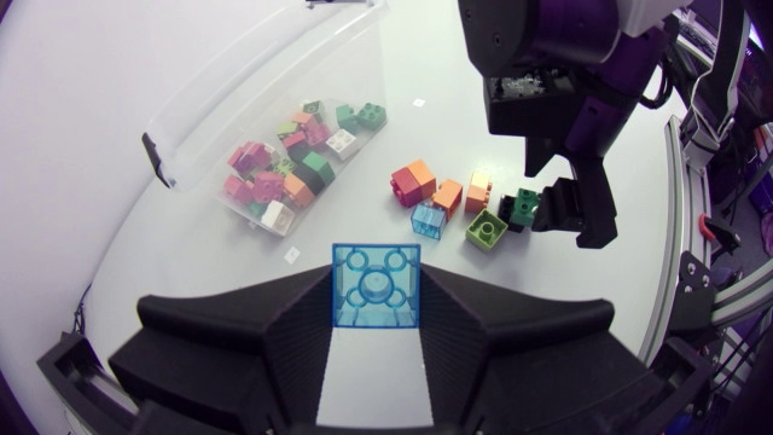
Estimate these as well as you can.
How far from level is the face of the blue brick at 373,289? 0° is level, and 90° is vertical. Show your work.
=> Normal (right, down, forward): [0.00, -0.24, -0.97]
Up: [-0.18, -0.44, -0.88]
Result: 16°.
